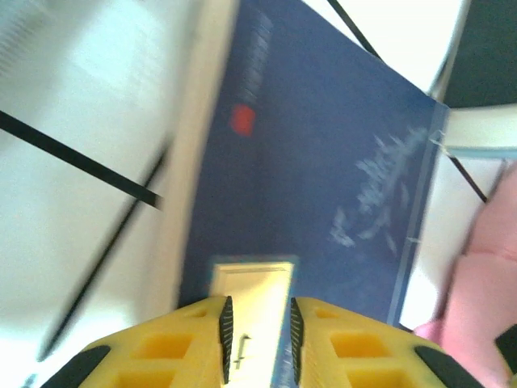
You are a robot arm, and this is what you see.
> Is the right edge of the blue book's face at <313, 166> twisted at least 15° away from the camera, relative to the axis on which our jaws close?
yes
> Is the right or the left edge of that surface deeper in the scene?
right
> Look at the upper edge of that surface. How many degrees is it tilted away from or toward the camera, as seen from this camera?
toward by 6°
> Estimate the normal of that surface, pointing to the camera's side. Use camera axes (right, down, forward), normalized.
(0.58, 0.14, -0.80)
